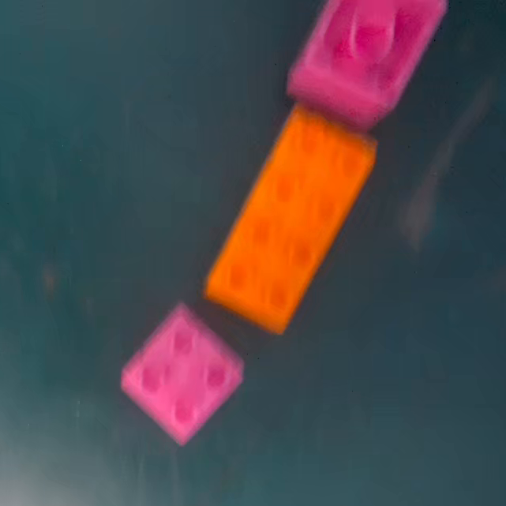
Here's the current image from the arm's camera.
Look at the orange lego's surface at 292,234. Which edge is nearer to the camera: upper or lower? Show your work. Normal (right, down, forward): x=0.22, y=-0.16, z=-0.96
Result: lower
